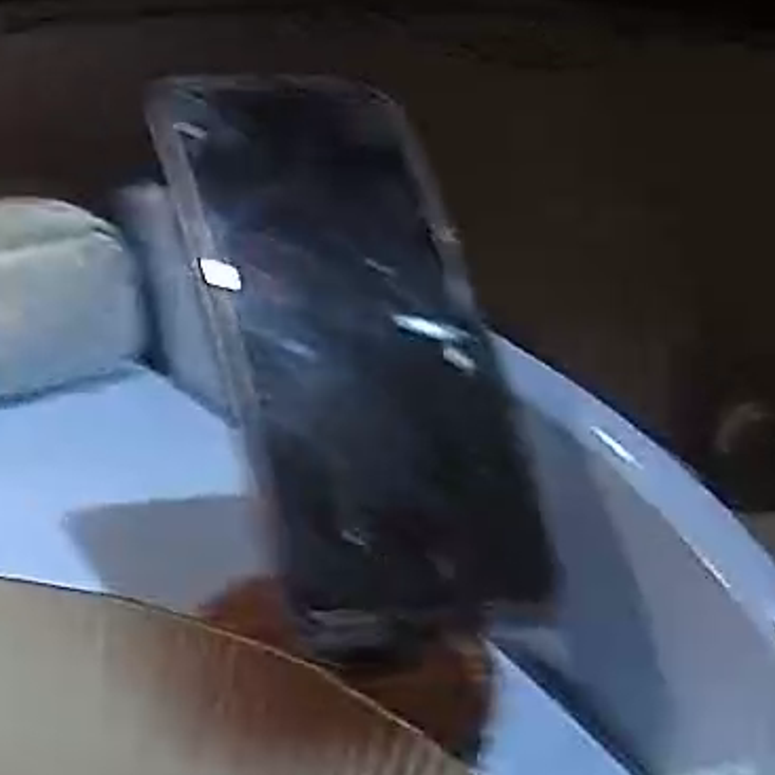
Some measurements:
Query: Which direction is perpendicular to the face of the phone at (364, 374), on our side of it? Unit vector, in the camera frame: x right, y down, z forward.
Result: x=0.30, y=-0.45, z=-0.84
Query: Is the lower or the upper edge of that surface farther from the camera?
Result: upper
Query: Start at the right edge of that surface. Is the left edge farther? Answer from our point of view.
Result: nope
